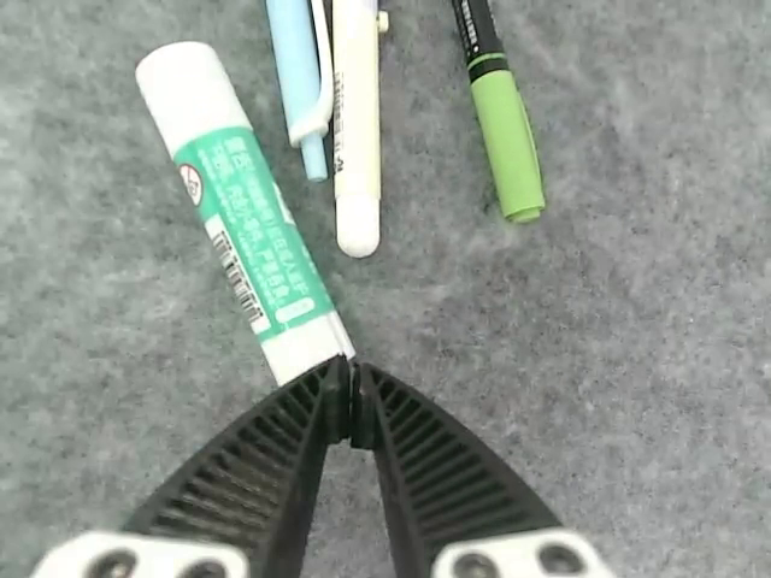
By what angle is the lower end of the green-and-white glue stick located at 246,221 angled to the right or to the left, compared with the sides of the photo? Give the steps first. Ends: lower 318,373; upper 164,46
Result: To the right by 25°
